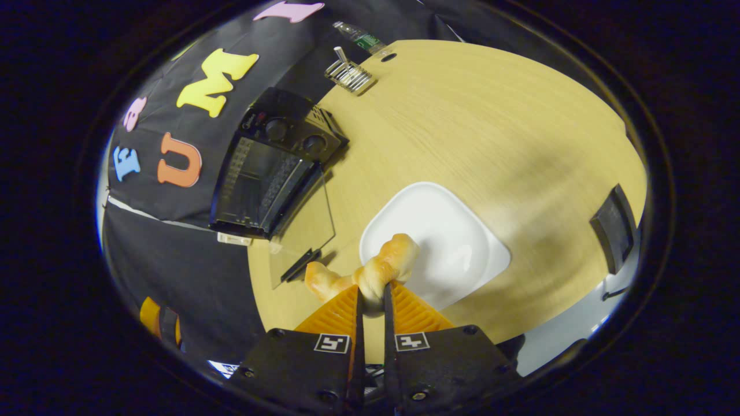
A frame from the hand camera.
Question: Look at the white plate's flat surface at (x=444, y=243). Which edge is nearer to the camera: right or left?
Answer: right

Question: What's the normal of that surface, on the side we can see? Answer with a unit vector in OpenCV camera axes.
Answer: x=-0.66, y=-0.20, z=-0.72

